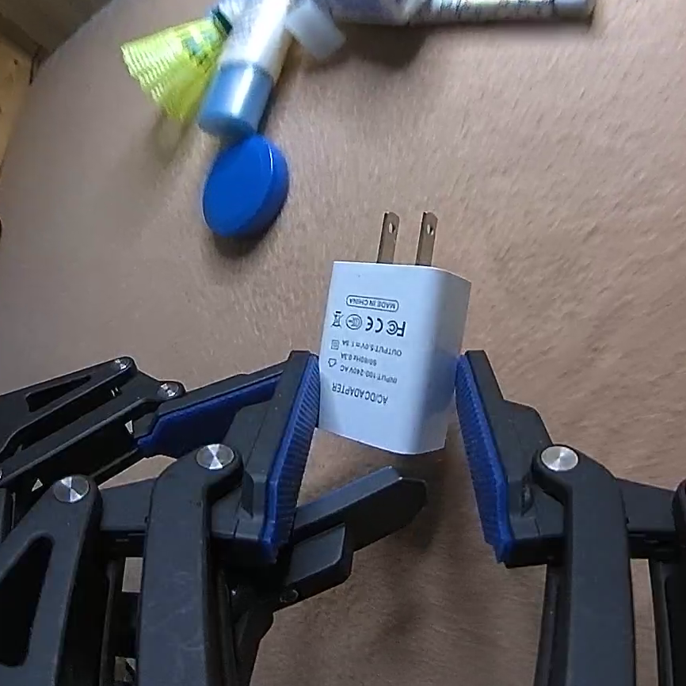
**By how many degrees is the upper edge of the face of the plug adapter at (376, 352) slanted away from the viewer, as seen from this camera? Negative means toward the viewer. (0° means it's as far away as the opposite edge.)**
6

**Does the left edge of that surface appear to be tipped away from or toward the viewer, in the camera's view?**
Away from the viewer

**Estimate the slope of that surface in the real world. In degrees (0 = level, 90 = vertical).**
3°

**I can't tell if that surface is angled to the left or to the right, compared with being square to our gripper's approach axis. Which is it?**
To the left

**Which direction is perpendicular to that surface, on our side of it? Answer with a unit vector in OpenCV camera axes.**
[-0.54, -0.11, -0.83]

